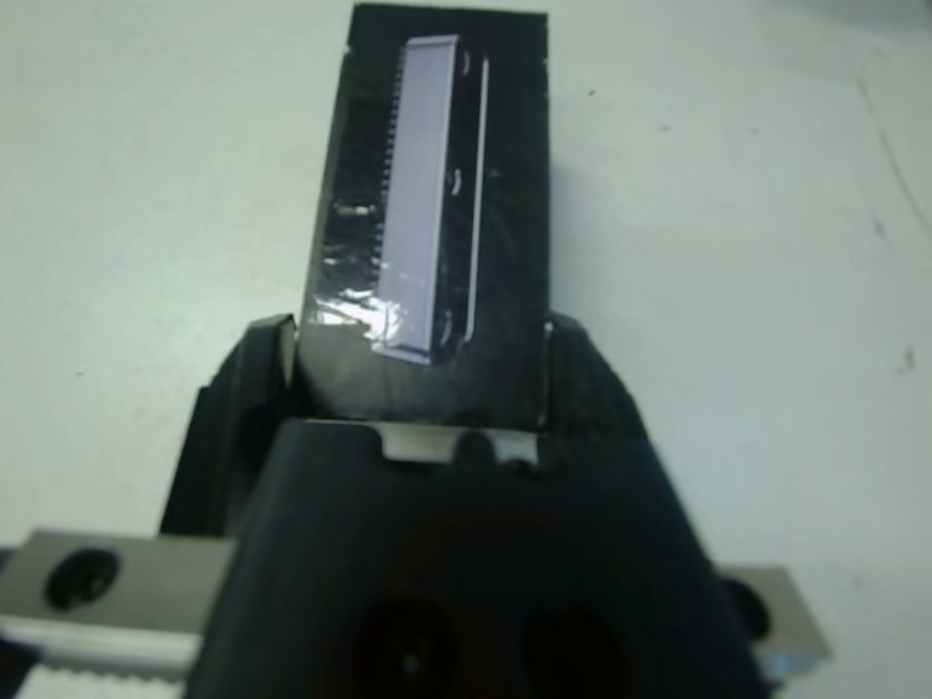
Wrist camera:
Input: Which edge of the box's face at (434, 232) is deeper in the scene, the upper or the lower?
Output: Upper.
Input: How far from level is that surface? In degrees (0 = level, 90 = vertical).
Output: 5°.
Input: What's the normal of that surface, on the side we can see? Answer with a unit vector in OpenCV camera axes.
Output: x=0.03, y=-0.25, z=-0.97
